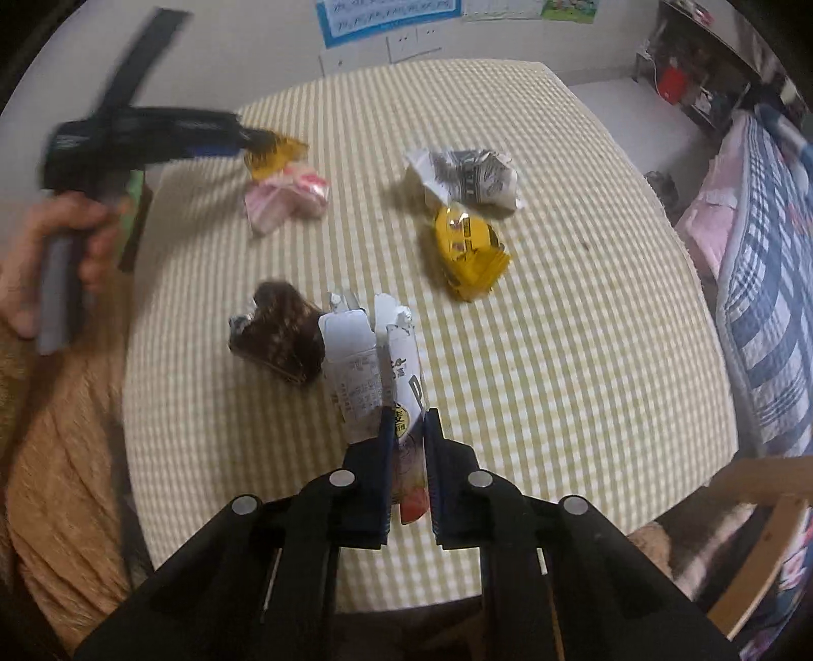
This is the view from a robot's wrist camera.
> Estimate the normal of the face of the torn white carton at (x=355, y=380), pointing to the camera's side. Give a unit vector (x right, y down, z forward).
[-0.03, -0.02, -1.00]
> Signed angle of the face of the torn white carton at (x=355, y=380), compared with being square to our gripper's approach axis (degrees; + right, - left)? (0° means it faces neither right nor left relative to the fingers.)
-2
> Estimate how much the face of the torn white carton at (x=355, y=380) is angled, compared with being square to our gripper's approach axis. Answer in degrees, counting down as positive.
-14
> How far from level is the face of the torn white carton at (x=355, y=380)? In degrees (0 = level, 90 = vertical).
16 degrees
